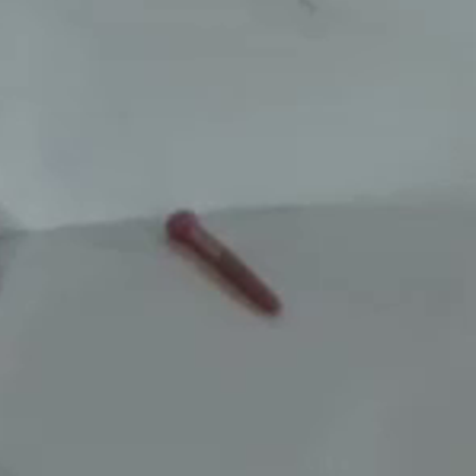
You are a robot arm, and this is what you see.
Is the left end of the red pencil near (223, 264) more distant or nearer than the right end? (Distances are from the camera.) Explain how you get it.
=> Ends: left (168, 218); right (277, 313)
Axis, right to left (right, down, forward): (-0.52, -0.39, 0.76)
Result: More distant
